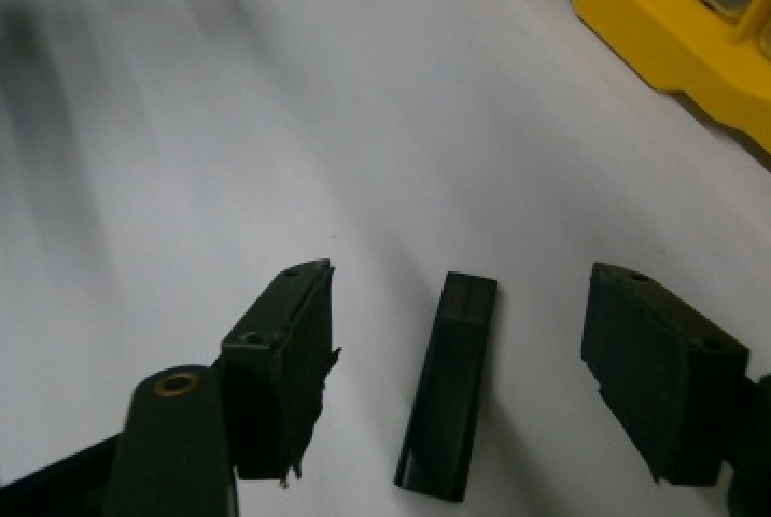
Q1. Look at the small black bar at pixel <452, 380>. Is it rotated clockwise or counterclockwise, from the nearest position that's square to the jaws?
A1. CW.

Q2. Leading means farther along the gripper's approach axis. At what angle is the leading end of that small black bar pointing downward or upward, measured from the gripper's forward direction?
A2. 49 degrees up.

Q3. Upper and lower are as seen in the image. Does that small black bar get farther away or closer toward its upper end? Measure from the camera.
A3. Farther away.

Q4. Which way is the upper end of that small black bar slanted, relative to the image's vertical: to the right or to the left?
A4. Right.

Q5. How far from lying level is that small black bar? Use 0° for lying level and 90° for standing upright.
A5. 1 degree.

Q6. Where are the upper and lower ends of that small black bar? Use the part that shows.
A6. <471, 275> and <431, 495>

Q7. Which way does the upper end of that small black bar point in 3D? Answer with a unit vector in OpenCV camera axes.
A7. [0.23, -0.90, 0.37]

